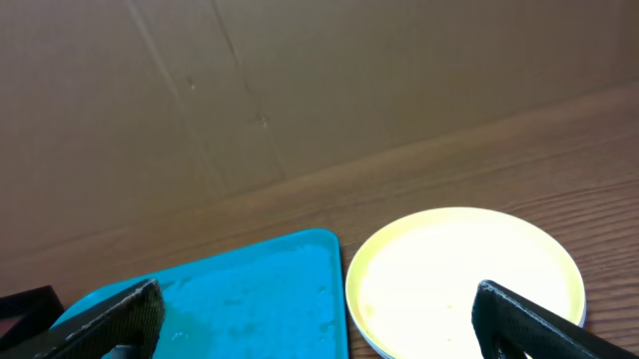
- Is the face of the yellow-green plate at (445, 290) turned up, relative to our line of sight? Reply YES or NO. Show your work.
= Normal (right, down, forward): (-0.32, -0.84, -0.44)
Result: YES
